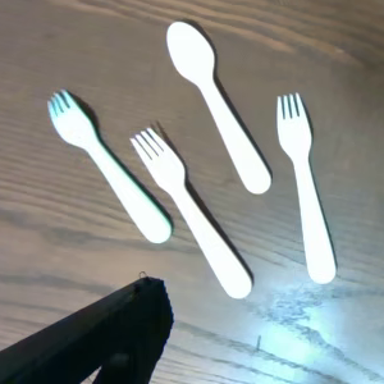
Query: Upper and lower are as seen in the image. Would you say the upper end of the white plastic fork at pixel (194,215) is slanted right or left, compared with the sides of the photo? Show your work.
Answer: Ends: upper (142,131); lower (244,296)
Result: Left.
